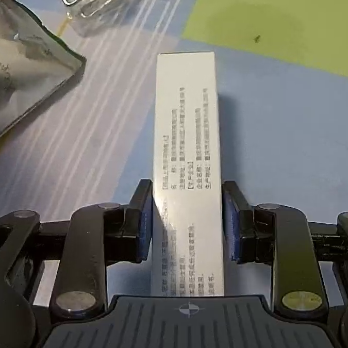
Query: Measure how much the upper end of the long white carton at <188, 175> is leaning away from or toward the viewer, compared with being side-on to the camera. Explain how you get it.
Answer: Ends: upper <186, 52>; lower <191, 297>
Axis, lower to upper (right, down, forward): (-0.01, -0.97, 0.25)
Result: 16° away.
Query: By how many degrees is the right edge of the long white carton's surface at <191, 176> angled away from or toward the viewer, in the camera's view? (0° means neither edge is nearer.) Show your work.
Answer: Normal (right, down, forward): (-0.07, -0.25, -0.97)
Result: 2° toward.
